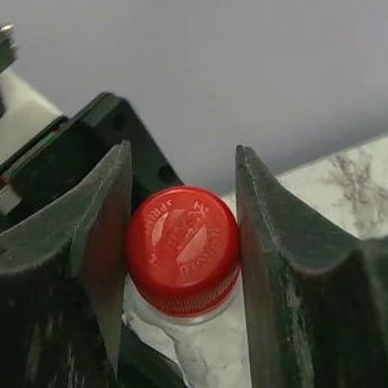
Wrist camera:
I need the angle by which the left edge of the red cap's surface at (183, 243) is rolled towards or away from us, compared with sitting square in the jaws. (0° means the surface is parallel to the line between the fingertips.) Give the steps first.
Normal (right, down, forward): [-0.23, -0.38, -0.90]
Line between the fingertips: [1.00, -0.01, -0.04]
Result: 11 degrees away

